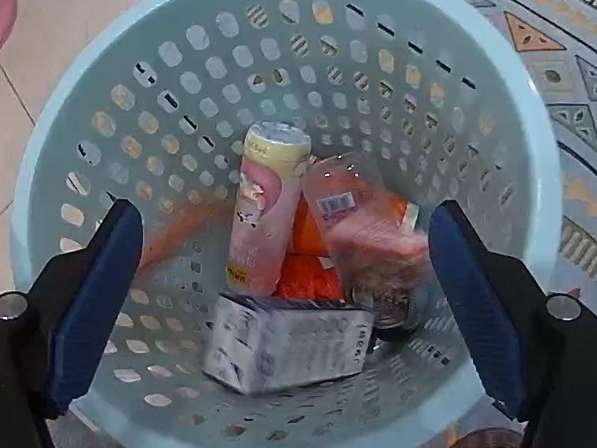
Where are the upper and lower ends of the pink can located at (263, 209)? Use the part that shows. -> (278, 122) and (248, 296)
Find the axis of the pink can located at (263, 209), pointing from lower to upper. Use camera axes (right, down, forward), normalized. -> x=0.18, y=-0.89, z=-0.42
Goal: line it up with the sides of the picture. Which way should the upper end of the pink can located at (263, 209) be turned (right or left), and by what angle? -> turn it left by 10 degrees
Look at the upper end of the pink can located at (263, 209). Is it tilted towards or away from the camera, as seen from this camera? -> towards the camera
